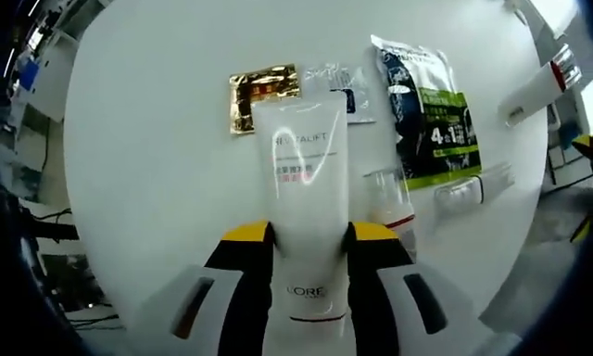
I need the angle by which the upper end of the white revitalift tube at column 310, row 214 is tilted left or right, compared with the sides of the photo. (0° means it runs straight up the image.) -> left by 4 deg
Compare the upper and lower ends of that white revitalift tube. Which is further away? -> the lower end
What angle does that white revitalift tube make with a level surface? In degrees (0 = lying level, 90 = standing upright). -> 21 deg
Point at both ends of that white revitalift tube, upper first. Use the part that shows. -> column 301, row 94 and column 318, row 331
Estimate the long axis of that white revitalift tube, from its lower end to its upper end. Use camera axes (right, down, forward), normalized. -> [-0.08, -0.96, -0.27]
